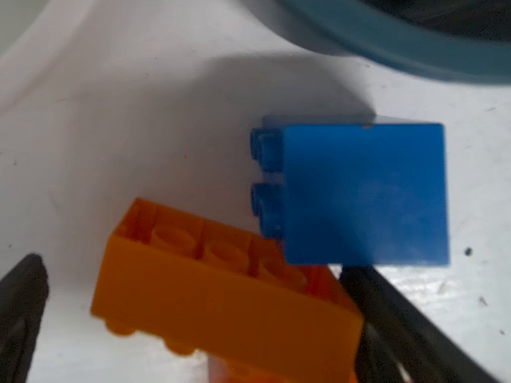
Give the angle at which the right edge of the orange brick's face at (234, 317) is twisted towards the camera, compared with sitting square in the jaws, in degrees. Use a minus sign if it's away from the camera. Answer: 3
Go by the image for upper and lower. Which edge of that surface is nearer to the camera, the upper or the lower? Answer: the upper edge
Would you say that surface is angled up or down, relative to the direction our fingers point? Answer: up
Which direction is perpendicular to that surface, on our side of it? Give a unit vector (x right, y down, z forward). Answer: x=0.15, y=0.22, z=-0.96
